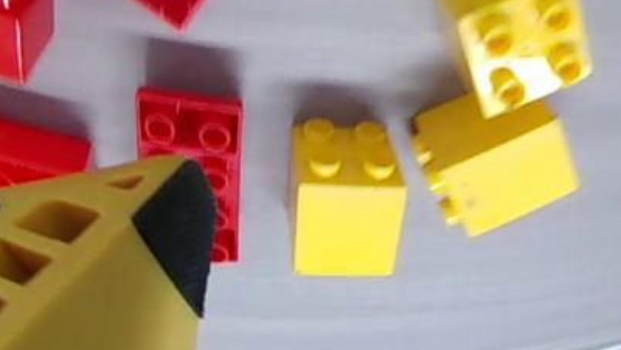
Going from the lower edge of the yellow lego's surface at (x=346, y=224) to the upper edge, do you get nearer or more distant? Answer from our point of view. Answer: Nearer.
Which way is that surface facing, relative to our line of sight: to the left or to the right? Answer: To the right.
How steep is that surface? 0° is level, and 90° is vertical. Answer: 1 degree.
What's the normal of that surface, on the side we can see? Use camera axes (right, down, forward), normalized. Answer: [0.07, 0.60, -0.80]
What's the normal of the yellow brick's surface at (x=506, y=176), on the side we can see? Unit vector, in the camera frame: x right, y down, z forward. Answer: [0.08, 0.59, -0.80]
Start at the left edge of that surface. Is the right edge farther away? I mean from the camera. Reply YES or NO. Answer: YES
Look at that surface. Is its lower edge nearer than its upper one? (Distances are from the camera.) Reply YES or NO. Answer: NO
